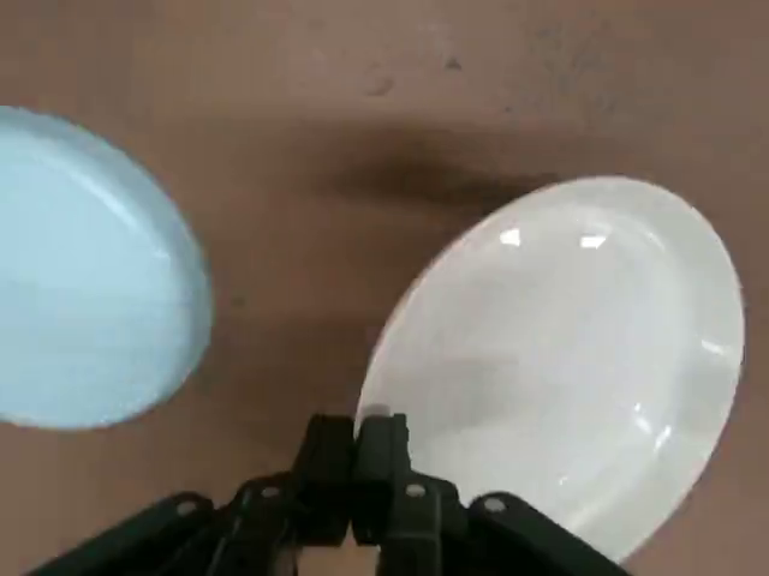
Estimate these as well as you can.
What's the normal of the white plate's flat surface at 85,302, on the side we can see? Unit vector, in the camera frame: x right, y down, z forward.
(0.00, 0.40, -0.92)

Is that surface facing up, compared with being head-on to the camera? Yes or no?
No

